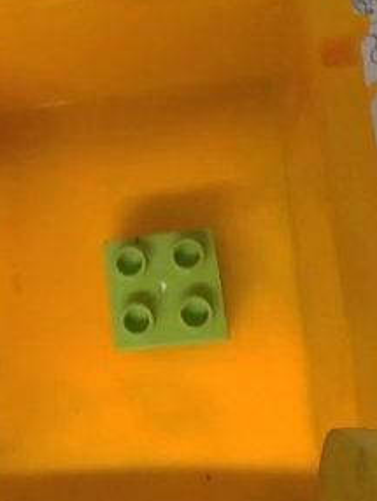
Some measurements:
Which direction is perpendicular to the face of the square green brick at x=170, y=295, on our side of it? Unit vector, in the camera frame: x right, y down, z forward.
(-0.04, -0.11, -0.99)
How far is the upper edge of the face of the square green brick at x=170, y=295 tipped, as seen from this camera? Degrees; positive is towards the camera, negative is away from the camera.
-2
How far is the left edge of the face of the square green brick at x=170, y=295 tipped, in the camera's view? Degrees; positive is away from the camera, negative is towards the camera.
4
